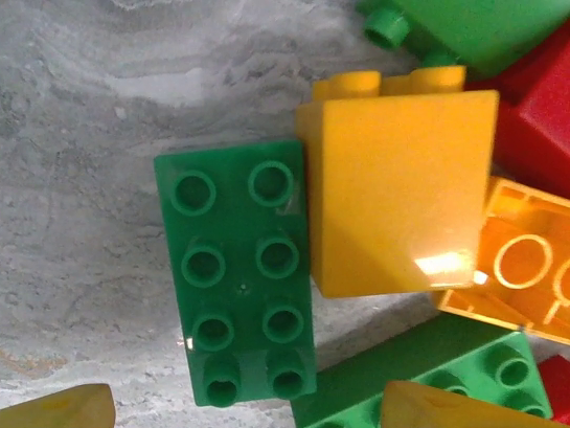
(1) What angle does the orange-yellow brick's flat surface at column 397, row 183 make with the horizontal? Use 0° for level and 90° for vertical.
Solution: 1°
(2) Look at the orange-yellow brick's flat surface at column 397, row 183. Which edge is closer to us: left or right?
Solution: left
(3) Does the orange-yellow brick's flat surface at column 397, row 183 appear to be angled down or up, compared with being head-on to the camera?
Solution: down
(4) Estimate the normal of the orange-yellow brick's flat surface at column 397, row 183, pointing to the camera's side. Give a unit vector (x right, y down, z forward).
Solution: x=0.13, y=0.22, z=-0.97
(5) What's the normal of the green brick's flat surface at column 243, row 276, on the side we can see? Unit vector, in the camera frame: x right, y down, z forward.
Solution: x=0.12, y=0.20, z=-0.97
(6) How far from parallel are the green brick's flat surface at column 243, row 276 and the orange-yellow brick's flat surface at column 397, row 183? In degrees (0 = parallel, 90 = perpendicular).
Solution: 1°
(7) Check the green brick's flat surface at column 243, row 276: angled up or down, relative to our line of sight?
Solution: down
